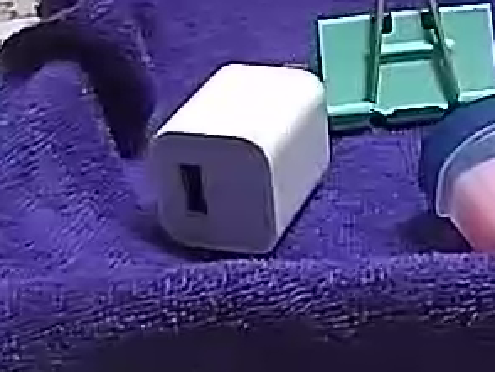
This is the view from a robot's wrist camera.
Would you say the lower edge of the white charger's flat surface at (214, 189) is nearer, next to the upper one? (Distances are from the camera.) no
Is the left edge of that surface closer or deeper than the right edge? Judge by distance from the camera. deeper
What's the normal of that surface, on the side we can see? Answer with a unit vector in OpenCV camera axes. (-0.41, 0.49, -0.77)
